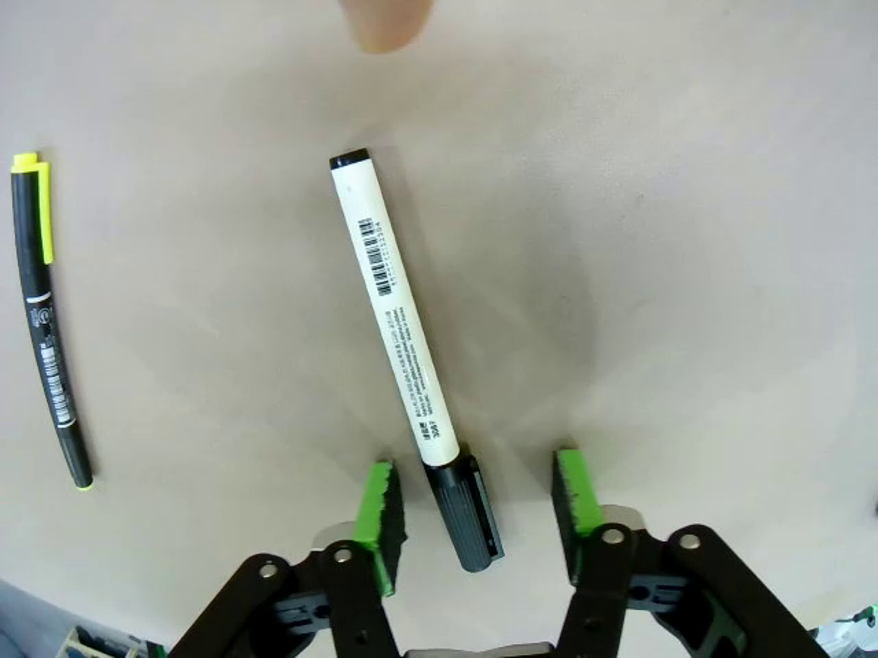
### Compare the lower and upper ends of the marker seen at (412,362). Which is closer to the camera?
the upper end

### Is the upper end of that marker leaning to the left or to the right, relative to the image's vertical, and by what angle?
19° to the left

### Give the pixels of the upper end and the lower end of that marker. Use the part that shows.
(343,154) and (484,569)

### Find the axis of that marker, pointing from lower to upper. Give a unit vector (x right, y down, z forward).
(-0.28, -0.90, -0.35)

